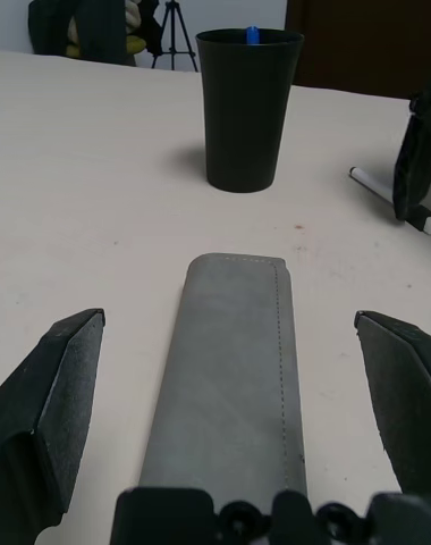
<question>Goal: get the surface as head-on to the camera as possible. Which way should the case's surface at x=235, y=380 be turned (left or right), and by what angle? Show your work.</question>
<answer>Normal (right, down, forward): (0.01, -0.80, -0.60)
Result: Turn it left by 4 deg.</answer>
